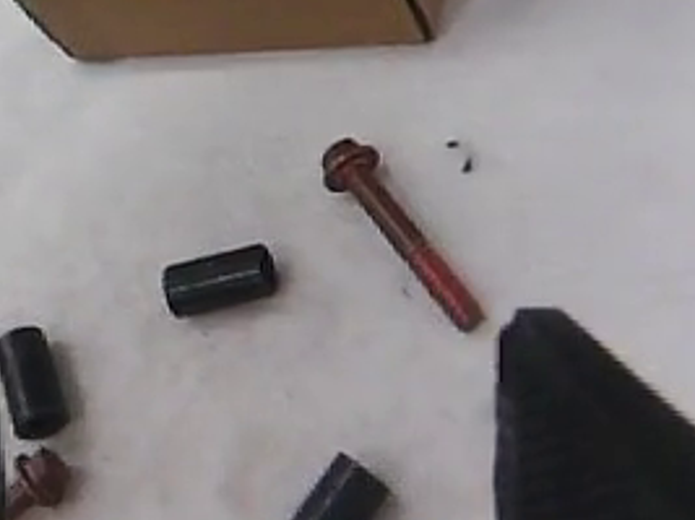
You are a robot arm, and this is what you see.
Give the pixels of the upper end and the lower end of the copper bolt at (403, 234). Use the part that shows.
(332, 145) and (476, 327)
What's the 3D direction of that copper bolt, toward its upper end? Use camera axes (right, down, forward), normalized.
[-0.53, -0.72, 0.45]
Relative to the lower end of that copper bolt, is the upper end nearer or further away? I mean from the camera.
further away
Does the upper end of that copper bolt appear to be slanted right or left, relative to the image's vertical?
left
